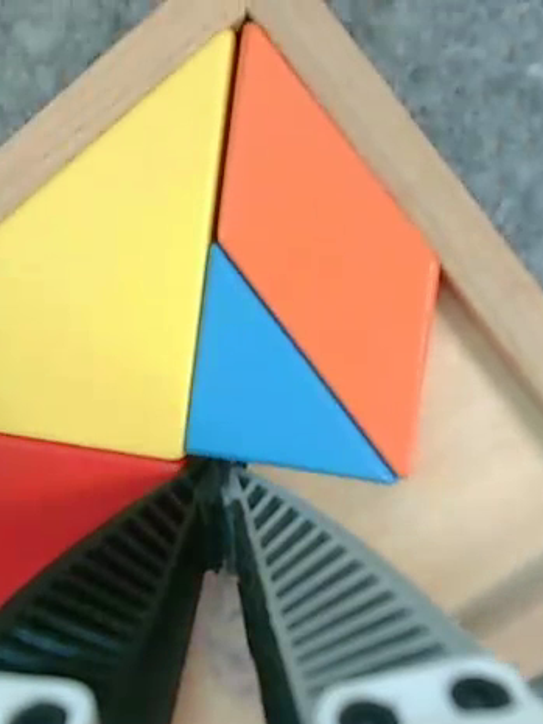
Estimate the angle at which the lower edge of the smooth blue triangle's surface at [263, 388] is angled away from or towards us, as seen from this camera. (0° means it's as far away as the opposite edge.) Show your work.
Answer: Normal (right, down, forward): [-0.11, 0.05, -0.99]
Result: 5 degrees away from us
